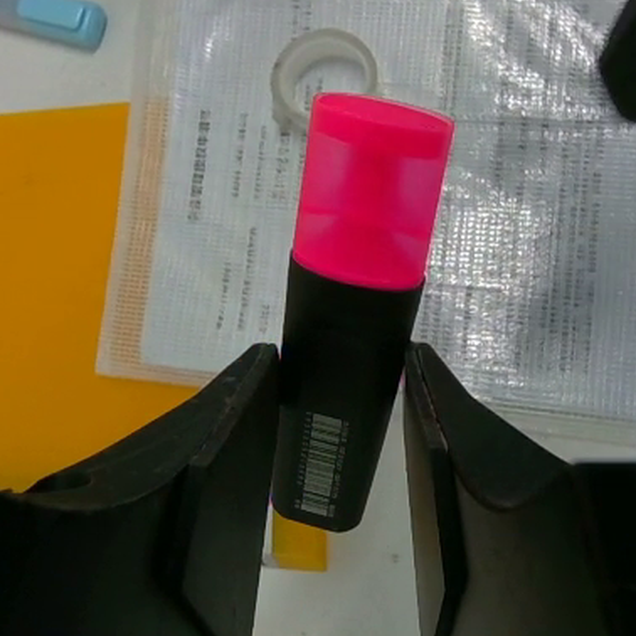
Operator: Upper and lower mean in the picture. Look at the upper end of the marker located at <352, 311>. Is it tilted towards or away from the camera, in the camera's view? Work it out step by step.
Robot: Ends: upper <383, 99>; lower <320, 529>
Axis, lower to upper (right, down, forward): [0.10, -0.85, -0.52]
Result: towards
